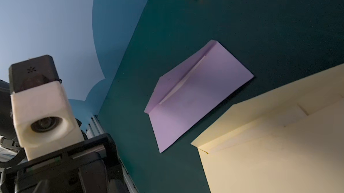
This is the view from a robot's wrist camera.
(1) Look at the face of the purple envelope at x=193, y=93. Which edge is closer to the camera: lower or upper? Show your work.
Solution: Normal (right, down, forward): [-0.70, -0.33, -0.63]
Result: The lower edge
